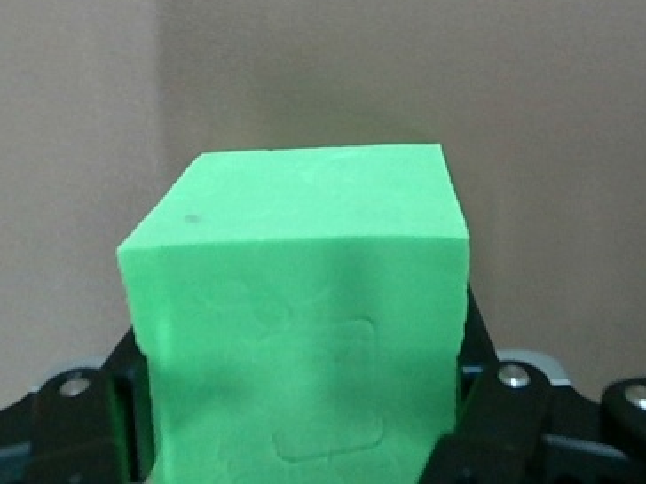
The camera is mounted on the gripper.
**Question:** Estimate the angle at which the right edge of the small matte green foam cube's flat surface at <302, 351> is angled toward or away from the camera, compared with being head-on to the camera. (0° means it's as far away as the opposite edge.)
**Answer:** 4° toward

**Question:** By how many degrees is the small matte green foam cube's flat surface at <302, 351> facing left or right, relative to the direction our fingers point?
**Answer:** 0°

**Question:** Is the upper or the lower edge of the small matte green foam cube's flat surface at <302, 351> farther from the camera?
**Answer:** lower

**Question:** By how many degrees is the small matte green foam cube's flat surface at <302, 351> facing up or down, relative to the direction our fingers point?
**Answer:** 3° down

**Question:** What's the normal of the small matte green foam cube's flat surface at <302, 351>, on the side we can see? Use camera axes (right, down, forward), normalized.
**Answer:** (-0.04, 0.41, -0.91)

